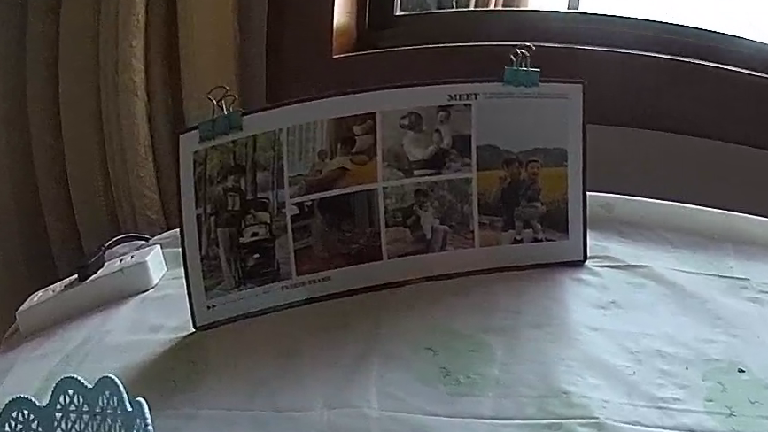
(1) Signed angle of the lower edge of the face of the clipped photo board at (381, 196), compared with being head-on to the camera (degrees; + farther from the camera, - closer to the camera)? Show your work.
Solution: Normal (right, down, forward): (0.02, -0.02, -1.00)
Result: -3
